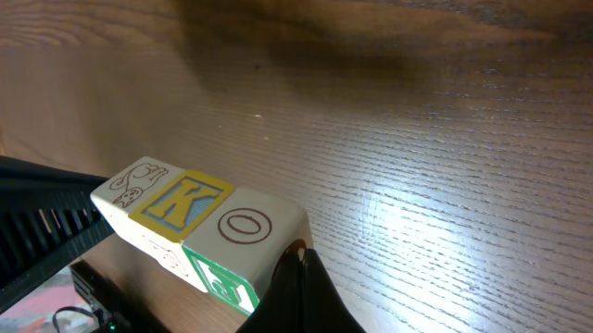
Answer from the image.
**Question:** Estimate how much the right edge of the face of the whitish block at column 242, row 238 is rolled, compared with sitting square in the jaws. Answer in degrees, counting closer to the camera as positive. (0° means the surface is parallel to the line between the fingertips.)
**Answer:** 8

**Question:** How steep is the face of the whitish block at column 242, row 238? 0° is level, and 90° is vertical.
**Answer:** 67°

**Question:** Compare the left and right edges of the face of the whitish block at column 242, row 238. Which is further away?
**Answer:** left

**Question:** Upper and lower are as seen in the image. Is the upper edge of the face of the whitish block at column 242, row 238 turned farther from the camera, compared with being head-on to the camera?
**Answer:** yep

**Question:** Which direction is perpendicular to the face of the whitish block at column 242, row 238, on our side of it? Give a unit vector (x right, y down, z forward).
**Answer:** (-0.13, -0.76, -0.64)

